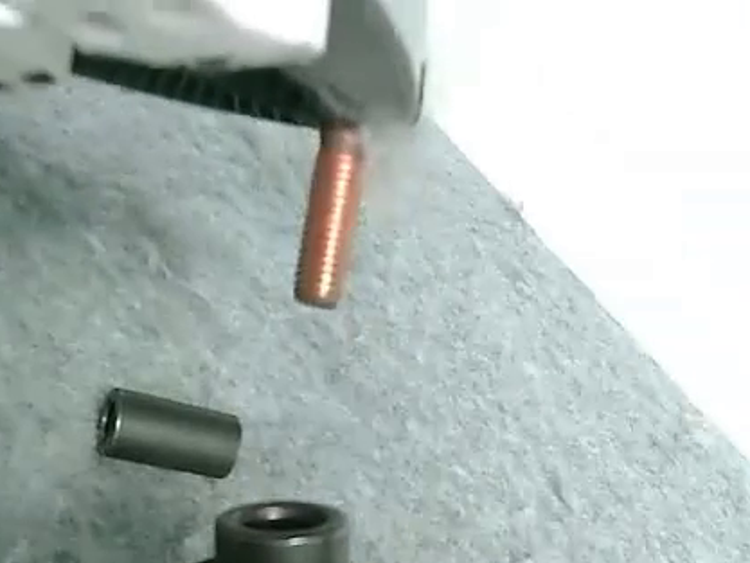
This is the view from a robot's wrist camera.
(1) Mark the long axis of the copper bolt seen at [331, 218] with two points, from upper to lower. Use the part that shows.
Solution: [347, 125] and [316, 306]
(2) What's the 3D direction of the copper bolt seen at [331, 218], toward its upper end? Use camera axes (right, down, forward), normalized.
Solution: [0.17, -0.98, 0.11]
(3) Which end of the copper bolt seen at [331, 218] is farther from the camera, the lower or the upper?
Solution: The upper end.
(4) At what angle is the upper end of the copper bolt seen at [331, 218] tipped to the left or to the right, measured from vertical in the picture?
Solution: 10° to the right.
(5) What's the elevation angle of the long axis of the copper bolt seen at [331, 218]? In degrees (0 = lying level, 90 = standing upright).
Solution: 45°.
